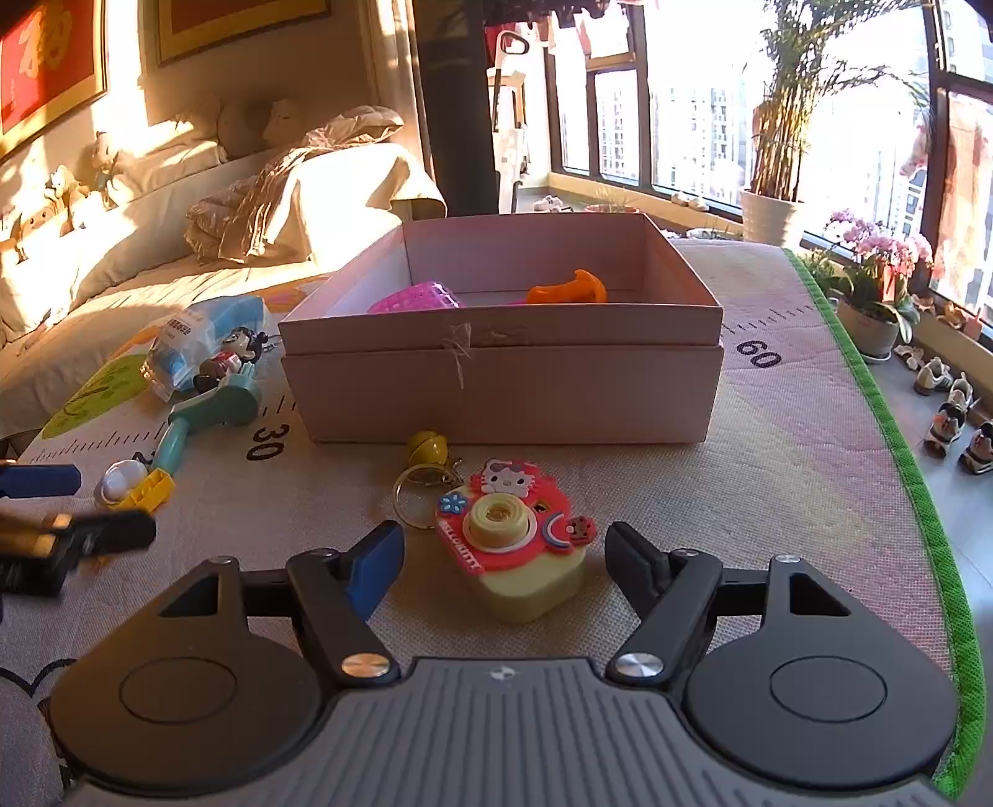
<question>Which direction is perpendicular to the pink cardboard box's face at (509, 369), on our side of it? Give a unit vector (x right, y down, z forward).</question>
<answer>x=-0.12, y=0.54, z=-0.84</answer>
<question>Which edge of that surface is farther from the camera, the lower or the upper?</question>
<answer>lower</answer>
